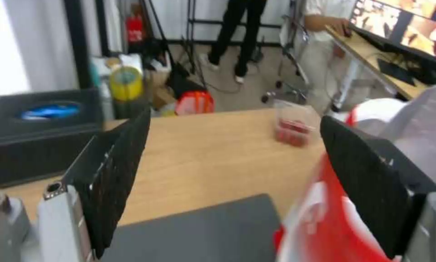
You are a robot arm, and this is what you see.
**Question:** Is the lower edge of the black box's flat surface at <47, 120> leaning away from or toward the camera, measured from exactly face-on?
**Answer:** toward

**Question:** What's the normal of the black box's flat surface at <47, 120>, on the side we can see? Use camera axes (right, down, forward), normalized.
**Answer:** [0.14, -0.79, -0.60]

